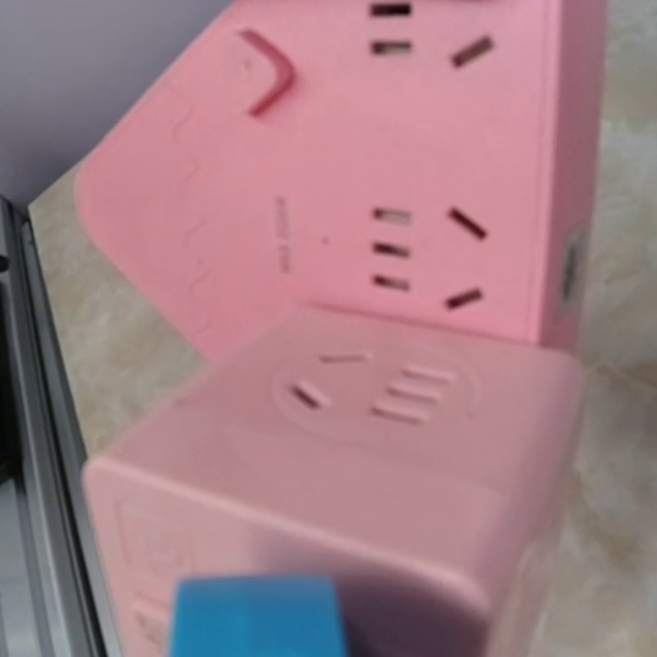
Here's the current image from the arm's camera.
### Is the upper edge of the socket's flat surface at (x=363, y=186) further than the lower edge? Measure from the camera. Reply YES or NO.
NO

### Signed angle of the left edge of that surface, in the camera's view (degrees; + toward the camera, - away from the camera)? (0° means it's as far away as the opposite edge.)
-29

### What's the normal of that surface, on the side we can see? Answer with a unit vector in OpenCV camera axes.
[-0.52, 0.36, -0.77]

